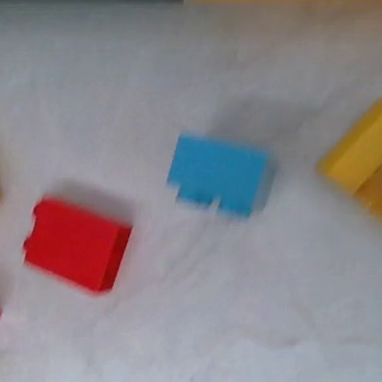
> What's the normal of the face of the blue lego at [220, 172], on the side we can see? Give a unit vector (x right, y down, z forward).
[-0.26, -0.07, -0.96]
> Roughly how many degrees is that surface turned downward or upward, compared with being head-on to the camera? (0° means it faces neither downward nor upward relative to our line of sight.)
up by 6°
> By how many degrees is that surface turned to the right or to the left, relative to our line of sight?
left by 12°
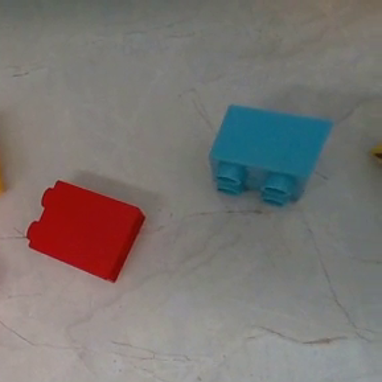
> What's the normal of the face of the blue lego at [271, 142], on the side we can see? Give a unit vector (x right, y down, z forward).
[-0.10, -0.26, -0.96]
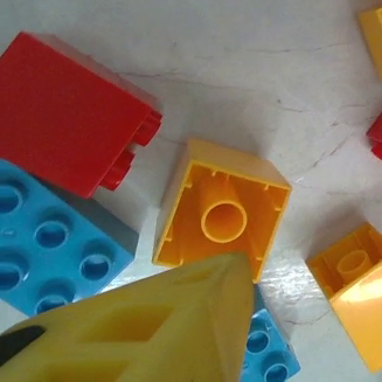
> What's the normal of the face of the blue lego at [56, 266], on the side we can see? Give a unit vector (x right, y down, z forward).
[0.05, 0.25, -0.97]
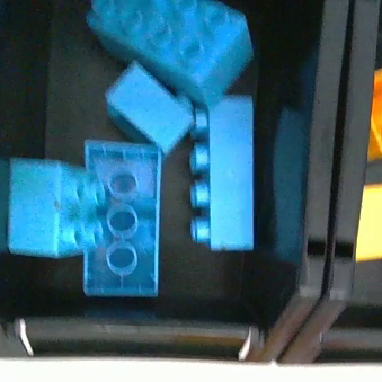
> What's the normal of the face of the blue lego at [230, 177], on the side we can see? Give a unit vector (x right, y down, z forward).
[0.09, -0.10, -0.99]
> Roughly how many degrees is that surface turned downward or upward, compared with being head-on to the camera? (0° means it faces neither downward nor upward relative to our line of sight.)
up by 7°
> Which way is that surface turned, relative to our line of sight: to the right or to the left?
right
